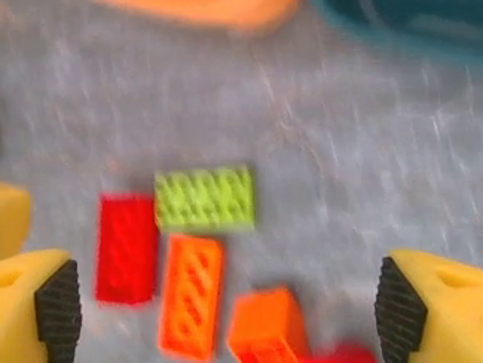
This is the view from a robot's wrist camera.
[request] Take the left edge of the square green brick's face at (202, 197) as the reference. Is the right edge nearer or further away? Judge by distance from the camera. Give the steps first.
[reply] Normal (right, down, forward): x=-0.43, y=-0.11, z=-0.90
Result: nearer
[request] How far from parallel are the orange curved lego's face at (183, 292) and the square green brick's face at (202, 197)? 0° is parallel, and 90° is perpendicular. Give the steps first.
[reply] Normal (right, down, forward): x=-0.34, y=-0.08, z=-0.94
Other normal: x=-0.43, y=-0.11, z=-0.90
Result: 6°
